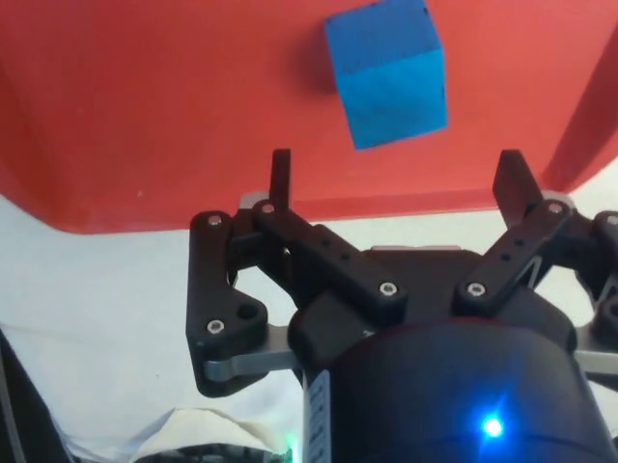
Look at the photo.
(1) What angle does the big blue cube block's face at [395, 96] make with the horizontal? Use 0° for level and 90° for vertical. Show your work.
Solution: Normal (right, down, forward): x=-0.01, y=0.74, z=-0.67
Up: x=0.09, y=0.79, z=-0.61
Result: 7°
